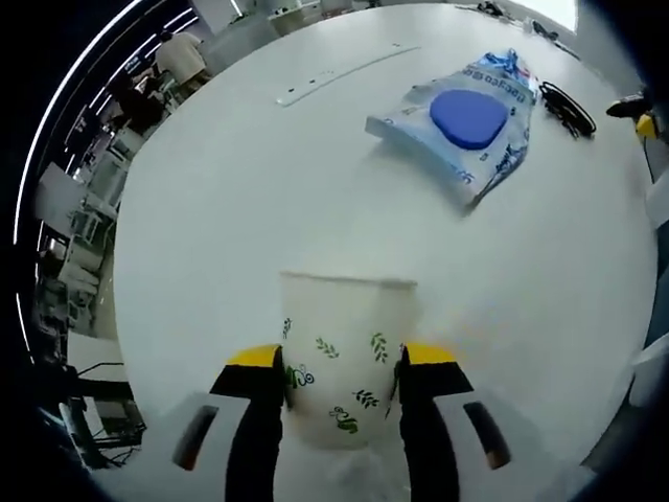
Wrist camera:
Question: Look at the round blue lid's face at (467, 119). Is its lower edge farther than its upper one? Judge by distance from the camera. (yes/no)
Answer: No

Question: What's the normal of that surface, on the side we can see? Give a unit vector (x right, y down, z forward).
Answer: x=-0.23, y=-0.31, z=-0.92

